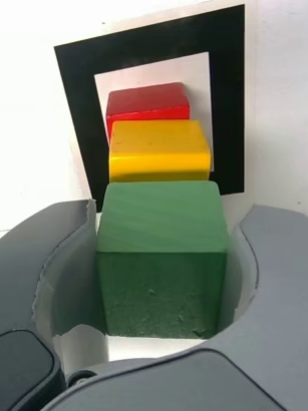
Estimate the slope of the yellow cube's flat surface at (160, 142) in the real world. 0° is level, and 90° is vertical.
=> 88 degrees
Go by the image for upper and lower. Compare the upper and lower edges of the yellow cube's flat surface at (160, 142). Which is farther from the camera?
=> Upper
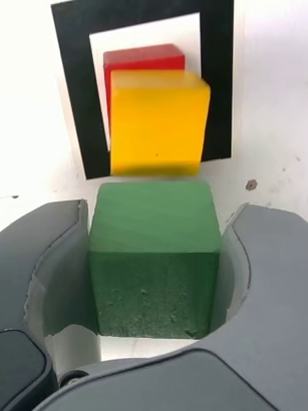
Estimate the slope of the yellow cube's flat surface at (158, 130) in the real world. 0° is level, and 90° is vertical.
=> 0 degrees
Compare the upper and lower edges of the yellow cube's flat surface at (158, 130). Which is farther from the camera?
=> Lower
